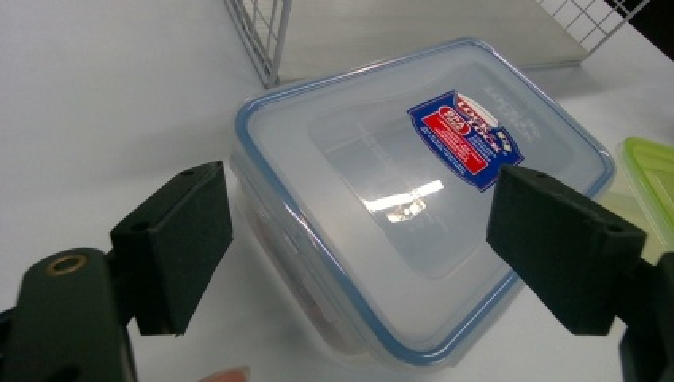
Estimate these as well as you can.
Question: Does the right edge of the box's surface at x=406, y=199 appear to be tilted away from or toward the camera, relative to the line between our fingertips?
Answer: Away.

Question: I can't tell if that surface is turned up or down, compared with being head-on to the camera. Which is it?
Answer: Up.

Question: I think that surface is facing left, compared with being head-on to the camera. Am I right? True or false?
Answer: False.

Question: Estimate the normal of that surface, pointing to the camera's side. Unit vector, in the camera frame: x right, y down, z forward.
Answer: x=0.27, y=-0.50, z=-0.82

